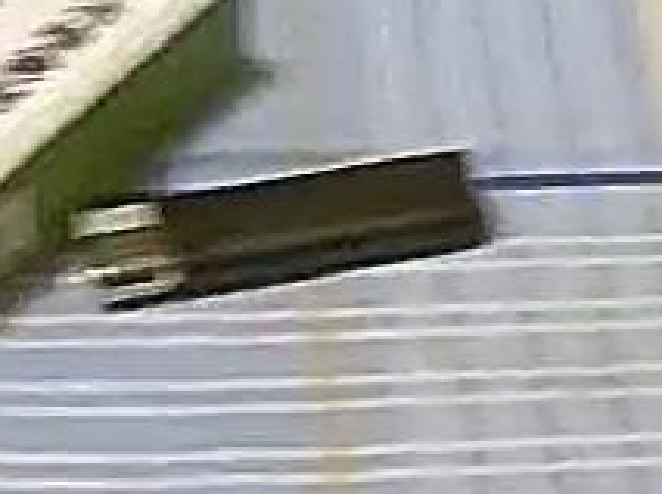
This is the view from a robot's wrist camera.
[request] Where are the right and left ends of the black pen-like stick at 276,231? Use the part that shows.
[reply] 486,193 and 65,269
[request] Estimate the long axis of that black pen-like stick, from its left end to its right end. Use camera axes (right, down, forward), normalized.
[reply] (0.96, -0.18, 0.21)
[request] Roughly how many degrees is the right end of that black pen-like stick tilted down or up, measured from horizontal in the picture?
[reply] 10 degrees up
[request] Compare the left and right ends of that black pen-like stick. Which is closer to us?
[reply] left
